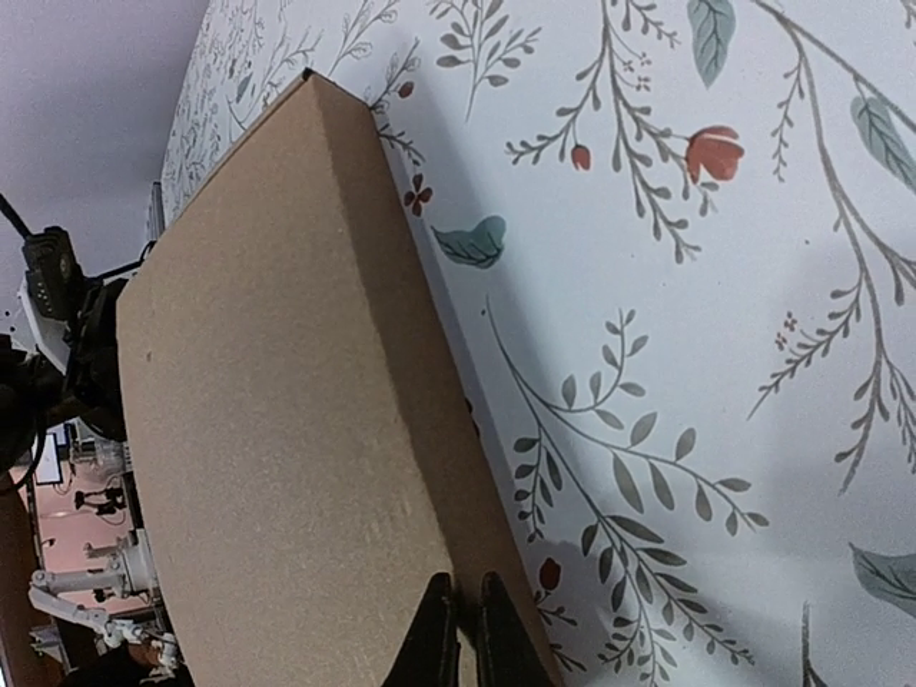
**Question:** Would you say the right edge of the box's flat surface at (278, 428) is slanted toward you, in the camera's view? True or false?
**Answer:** True.

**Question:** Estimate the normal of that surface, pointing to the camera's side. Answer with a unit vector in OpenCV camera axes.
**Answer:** [-0.54, -0.06, -0.84]

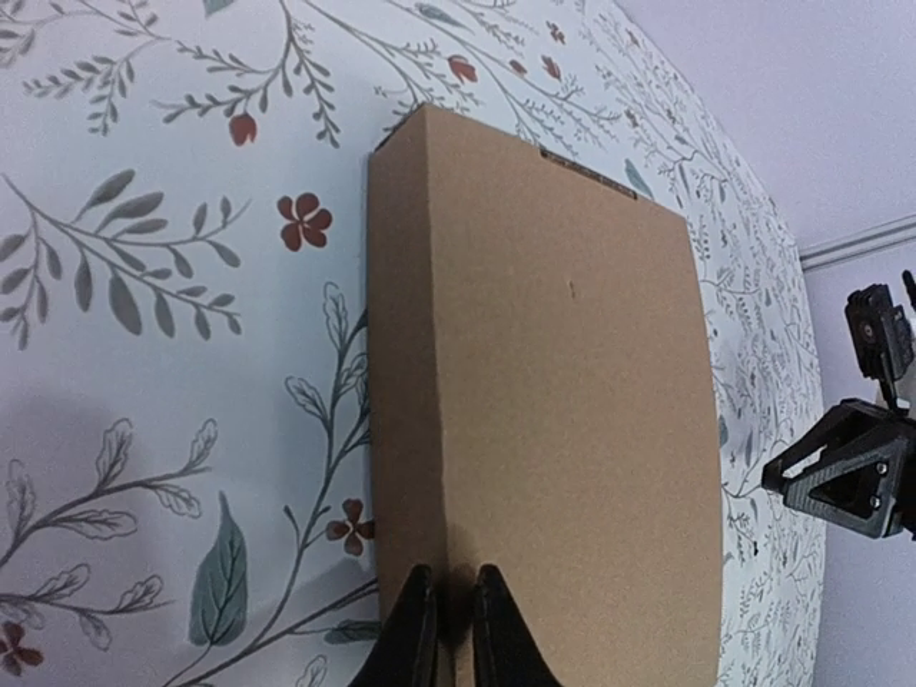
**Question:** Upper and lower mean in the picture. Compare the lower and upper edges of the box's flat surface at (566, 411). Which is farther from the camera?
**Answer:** Upper.

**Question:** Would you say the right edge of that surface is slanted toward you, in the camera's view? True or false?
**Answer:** False.

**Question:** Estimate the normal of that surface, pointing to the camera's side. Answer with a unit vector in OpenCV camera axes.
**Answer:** [0.56, -0.20, -0.80]

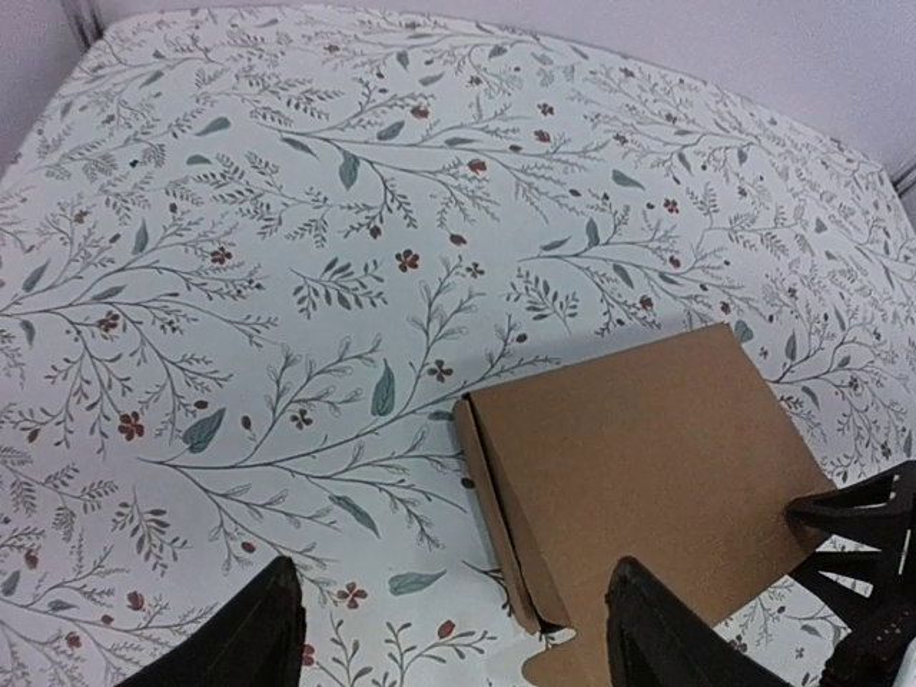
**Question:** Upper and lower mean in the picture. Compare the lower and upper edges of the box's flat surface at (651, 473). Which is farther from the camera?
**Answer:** Upper.

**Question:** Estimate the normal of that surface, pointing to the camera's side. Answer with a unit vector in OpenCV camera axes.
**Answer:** [0.07, -0.56, -0.82]

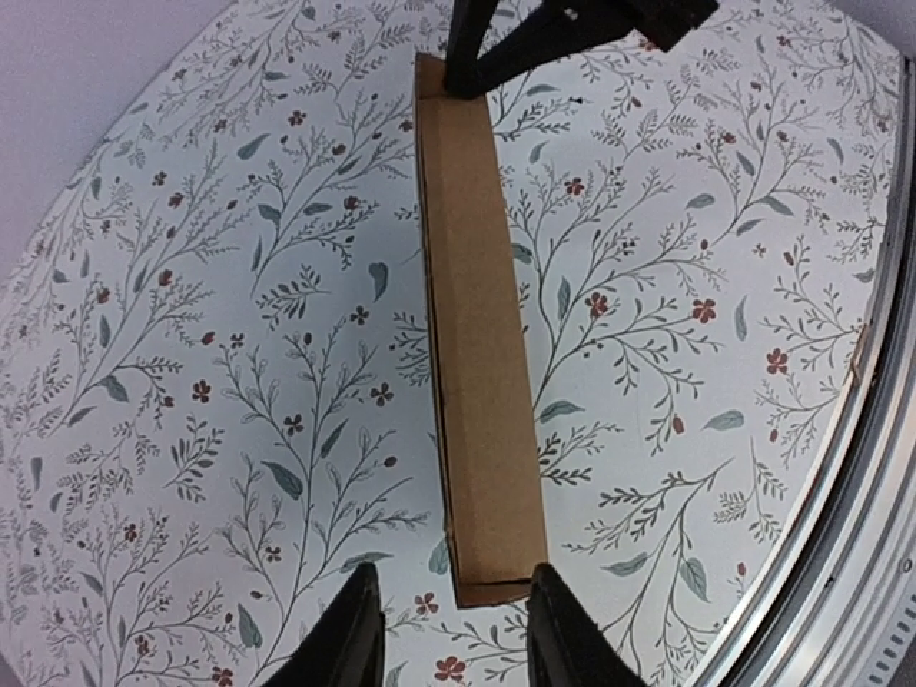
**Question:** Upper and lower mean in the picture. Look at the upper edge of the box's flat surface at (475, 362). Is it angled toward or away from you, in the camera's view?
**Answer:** Away.

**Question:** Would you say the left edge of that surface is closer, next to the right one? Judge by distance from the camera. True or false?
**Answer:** True.

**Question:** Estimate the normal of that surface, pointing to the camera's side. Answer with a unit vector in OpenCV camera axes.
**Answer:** [0.18, -0.25, -0.95]

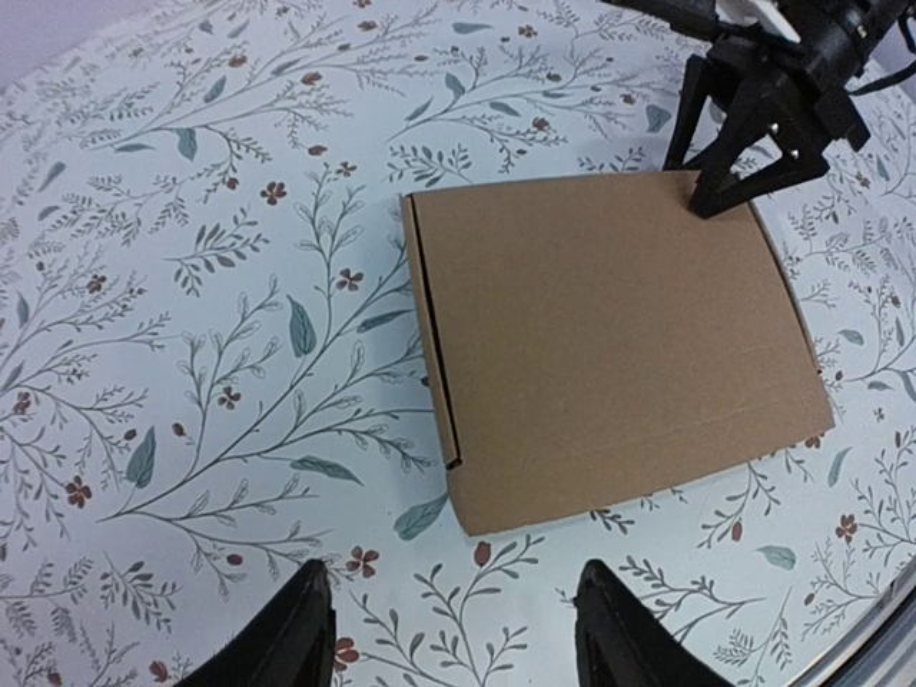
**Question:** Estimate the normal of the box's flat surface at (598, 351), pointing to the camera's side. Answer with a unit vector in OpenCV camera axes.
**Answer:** [0.03, -0.34, -0.94]

